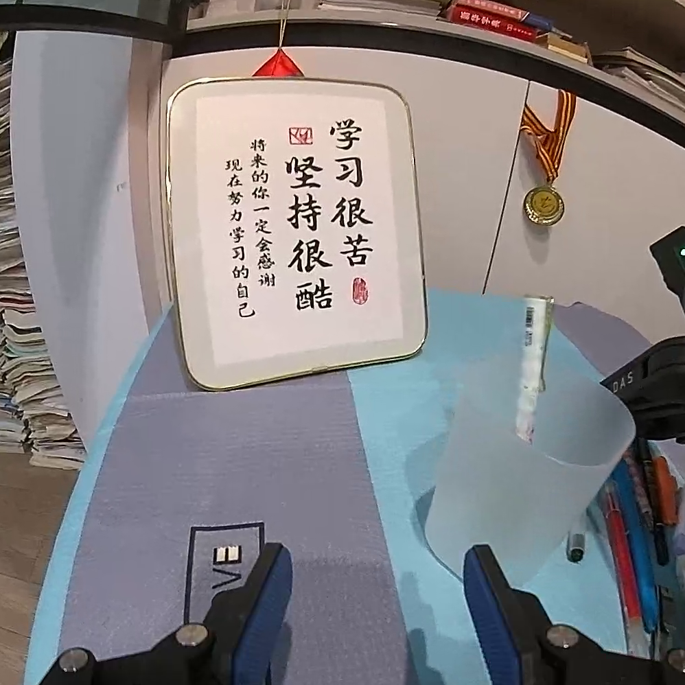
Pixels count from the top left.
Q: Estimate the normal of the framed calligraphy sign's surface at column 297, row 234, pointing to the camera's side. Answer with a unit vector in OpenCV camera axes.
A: (0.34, 0.06, -0.94)
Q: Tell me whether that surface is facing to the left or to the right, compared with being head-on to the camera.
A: to the right
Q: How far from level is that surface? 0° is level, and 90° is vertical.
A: 65 degrees
